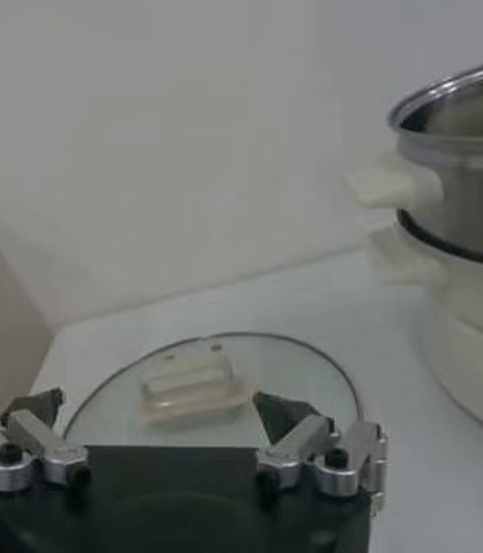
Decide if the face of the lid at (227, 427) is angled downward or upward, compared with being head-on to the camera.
Up
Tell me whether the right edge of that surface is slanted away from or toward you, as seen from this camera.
Toward
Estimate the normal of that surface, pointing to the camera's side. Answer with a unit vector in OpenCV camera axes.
(-0.22, -0.86, -0.46)
